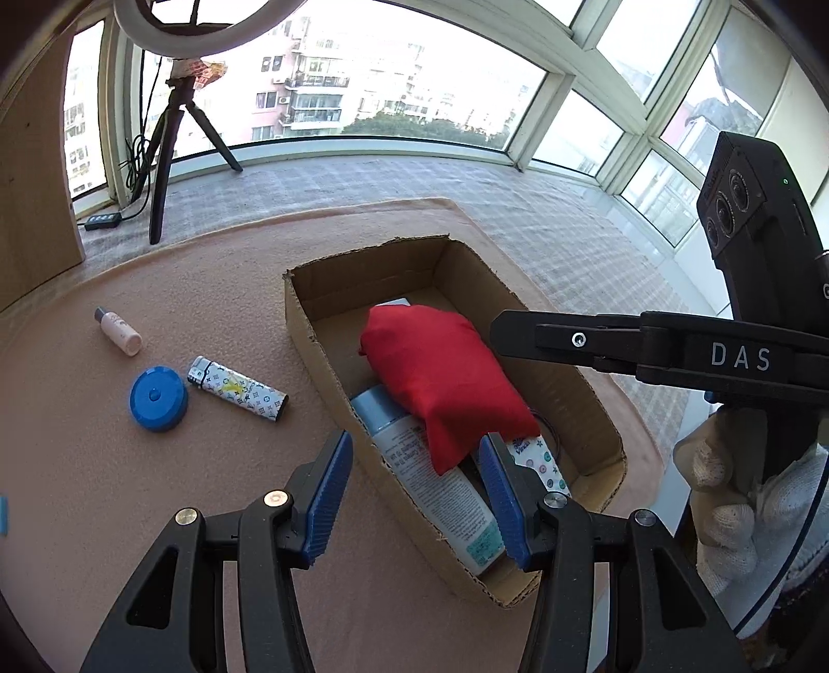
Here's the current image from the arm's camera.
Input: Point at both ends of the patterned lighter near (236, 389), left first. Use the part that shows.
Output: (190, 366) and (283, 409)
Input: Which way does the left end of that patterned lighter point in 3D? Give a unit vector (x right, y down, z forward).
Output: [-0.93, -0.35, -0.08]
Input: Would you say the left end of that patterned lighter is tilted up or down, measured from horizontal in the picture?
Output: Up
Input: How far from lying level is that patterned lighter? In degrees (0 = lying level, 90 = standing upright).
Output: 0°
